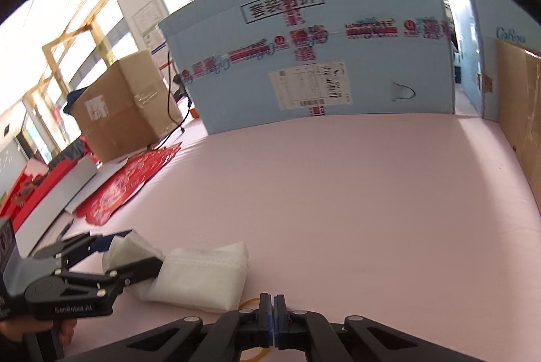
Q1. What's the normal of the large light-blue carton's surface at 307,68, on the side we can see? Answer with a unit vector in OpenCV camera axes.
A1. (-0.38, 0.57, -0.73)

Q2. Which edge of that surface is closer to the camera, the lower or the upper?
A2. upper

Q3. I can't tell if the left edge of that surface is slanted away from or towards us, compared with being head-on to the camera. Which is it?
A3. away

